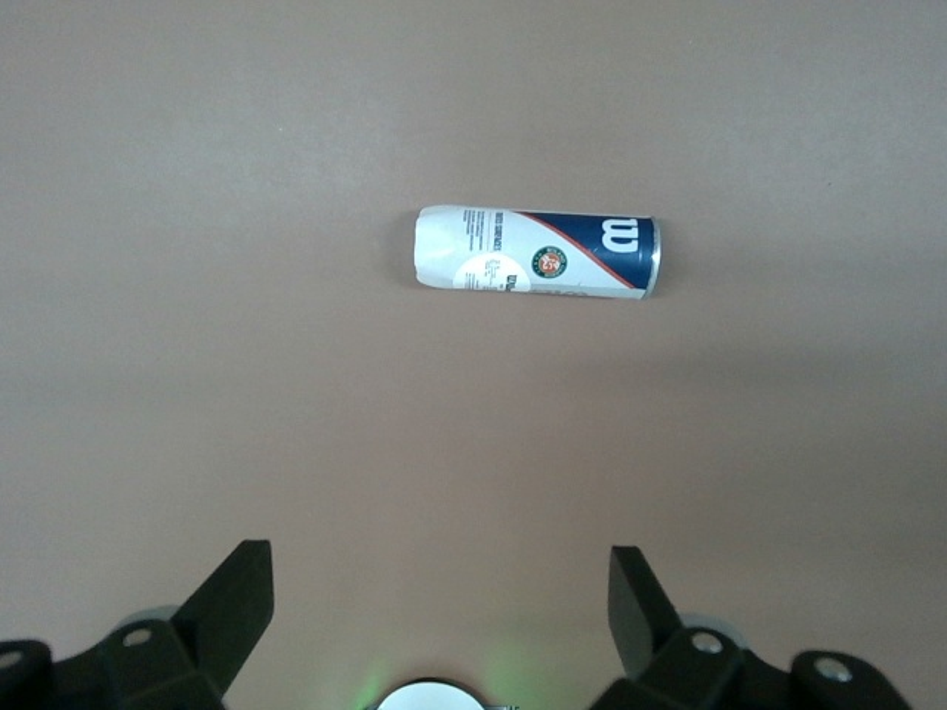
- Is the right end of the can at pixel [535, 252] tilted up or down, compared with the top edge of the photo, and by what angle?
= 3 degrees down
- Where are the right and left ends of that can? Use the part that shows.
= [660, 259] and [415, 246]
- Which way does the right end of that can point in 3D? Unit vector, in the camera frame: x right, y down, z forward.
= [1.00, 0.06, -0.04]
